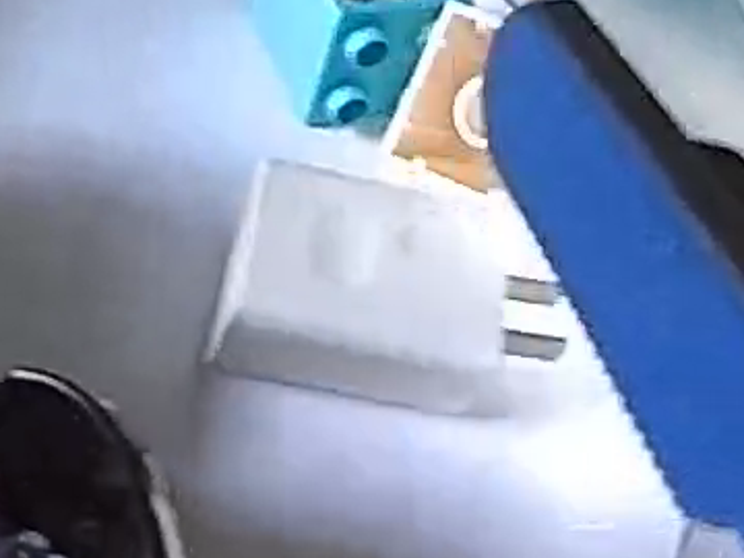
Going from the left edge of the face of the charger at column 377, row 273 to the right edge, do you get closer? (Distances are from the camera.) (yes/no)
no
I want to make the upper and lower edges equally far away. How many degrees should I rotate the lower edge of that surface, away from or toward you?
turn it away from me by 32 deg
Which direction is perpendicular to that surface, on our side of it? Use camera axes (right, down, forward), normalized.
x=0.31, y=-0.49, z=-0.81
